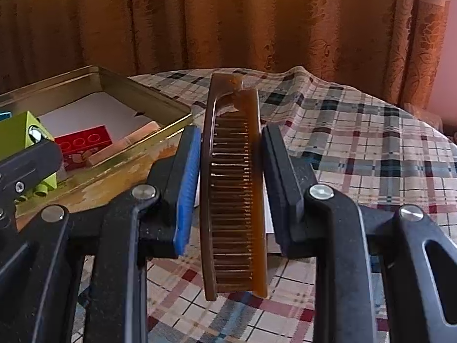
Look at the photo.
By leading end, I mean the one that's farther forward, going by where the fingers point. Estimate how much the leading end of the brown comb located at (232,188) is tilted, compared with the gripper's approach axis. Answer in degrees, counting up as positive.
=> 35
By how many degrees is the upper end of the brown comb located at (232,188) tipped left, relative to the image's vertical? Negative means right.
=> 1
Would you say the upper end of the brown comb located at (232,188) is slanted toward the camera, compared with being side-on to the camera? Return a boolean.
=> false
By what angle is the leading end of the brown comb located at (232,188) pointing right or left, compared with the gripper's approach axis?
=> 1 deg left
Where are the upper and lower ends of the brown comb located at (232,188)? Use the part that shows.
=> (230,74) and (234,300)
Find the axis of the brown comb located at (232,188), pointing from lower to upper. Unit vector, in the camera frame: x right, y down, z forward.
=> x=-0.01, y=-0.95, z=0.32
